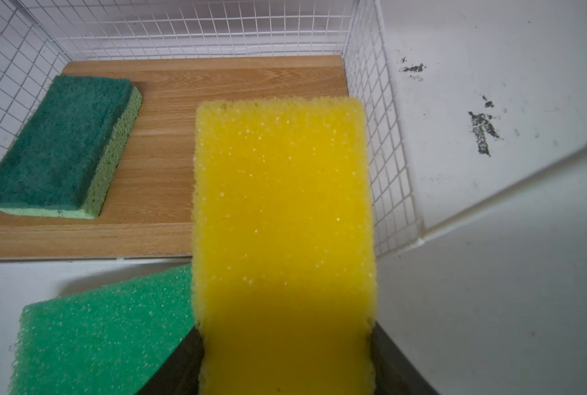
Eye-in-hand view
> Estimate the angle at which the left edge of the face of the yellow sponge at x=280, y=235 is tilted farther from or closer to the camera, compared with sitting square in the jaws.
Farther from the camera by 2°.
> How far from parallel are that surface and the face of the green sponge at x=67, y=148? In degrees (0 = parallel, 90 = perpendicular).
15°.
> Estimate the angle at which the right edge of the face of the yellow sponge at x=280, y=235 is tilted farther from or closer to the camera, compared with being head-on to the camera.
Closer to the camera by 3°.
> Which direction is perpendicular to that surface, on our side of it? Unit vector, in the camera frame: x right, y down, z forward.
[0.01, -0.12, -0.99]
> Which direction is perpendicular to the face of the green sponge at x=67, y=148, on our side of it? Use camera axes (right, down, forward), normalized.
[0.01, -0.38, -0.93]
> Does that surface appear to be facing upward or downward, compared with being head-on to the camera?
Upward.
